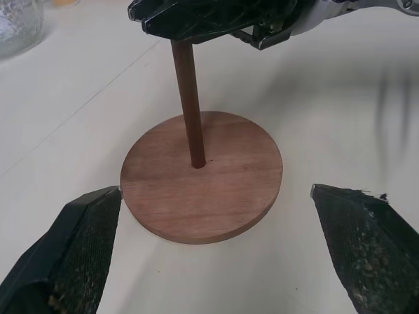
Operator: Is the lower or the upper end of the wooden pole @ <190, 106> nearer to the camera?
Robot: Upper.
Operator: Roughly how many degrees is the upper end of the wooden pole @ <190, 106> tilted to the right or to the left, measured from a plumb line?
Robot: 2 degrees right.
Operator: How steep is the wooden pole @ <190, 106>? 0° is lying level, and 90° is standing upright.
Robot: 85 degrees.
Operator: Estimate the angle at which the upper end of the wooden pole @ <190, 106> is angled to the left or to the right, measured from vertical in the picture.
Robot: 8 degrees left.
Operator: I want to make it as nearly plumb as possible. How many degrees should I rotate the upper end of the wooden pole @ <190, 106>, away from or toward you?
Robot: Turn it 4 degrees away from me.
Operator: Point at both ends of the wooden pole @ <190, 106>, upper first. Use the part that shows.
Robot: <181, 39> and <199, 168>
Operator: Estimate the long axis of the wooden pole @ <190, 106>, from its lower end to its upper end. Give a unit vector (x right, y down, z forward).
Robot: [-0.05, -0.61, -0.79]
